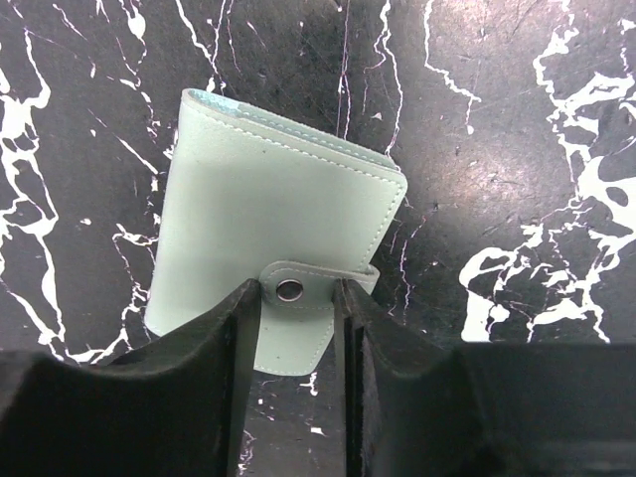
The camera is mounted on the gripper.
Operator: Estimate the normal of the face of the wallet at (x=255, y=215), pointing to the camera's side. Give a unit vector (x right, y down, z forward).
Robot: (-0.09, 0.50, -0.86)
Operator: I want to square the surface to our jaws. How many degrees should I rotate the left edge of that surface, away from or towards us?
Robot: turn it 6° towards us
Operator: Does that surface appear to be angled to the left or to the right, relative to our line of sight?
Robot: left
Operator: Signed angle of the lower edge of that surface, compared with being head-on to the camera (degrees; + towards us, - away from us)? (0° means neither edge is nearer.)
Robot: -28
